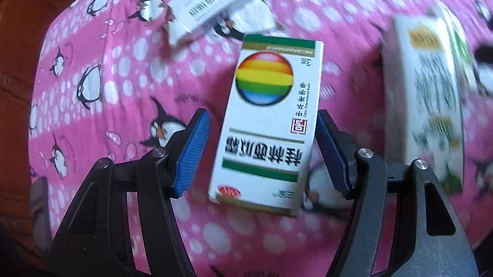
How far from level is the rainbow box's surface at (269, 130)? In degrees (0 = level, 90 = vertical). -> 4°
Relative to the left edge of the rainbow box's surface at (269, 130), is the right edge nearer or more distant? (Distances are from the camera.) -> Nearer
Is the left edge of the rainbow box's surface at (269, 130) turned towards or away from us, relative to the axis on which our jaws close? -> Away from us
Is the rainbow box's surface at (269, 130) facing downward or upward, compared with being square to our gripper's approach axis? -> Upward
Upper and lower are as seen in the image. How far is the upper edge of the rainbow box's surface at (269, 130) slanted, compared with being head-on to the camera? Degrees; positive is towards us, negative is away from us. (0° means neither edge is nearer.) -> -6
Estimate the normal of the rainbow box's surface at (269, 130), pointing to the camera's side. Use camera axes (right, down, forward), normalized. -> x=-0.25, y=-0.07, z=-0.97
